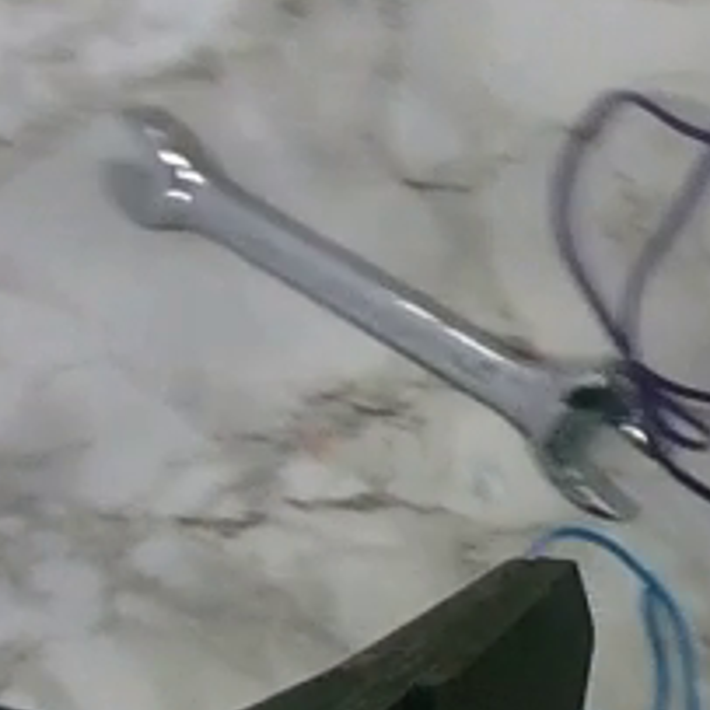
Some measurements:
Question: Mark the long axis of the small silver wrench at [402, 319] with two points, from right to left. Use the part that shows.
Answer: [662, 469] and [103, 146]

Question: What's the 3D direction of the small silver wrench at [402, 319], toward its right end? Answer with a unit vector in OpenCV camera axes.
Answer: (0.66, 0.42, -0.62)

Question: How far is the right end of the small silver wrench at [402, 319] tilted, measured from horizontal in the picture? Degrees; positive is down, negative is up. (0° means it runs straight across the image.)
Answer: 30

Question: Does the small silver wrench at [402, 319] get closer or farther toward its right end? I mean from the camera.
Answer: Closer.

